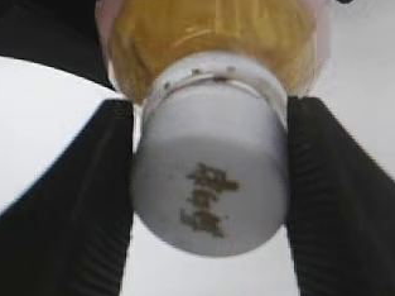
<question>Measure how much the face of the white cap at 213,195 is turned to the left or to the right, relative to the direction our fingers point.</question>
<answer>to the left by 6°</answer>
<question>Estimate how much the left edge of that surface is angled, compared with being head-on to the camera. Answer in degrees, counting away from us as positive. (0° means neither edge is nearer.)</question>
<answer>6</answer>
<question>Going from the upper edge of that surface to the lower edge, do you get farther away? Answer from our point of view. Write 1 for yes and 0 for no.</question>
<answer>1</answer>
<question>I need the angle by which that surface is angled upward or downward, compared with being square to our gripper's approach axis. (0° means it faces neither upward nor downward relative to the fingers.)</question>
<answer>downward by 1°</answer>
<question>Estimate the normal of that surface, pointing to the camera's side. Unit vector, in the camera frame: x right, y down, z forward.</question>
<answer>x=-0.10, y=0.61, z=-0.79</answer>
